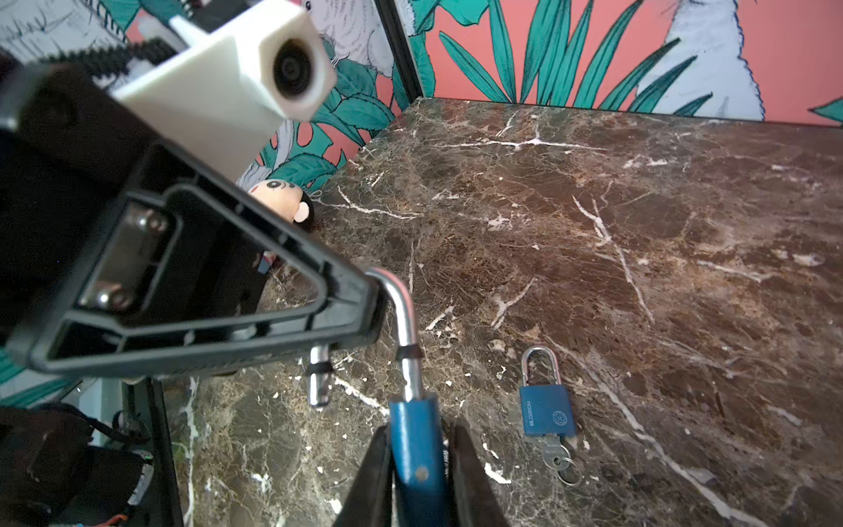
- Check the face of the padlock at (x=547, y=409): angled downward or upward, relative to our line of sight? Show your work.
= Normal (right, down, forward): [-0.32, -0.61, -0.72]
Result: Upward
